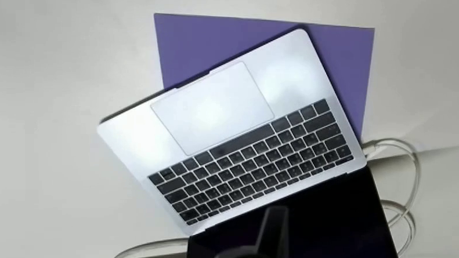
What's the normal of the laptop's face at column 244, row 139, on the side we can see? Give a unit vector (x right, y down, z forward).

x=-0.14, y=0.44, z=-0.89

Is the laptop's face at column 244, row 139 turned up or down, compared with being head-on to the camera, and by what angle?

28 deg down

